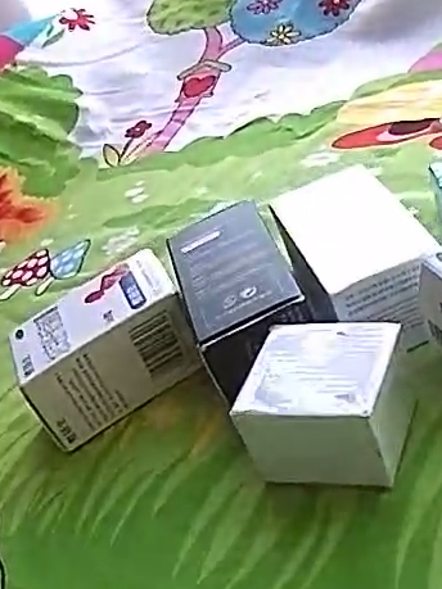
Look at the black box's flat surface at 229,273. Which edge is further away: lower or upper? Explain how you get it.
Normal (right, down, forward): x=-0.37, y=-0.76, z=-0.53
Result: the upper edge
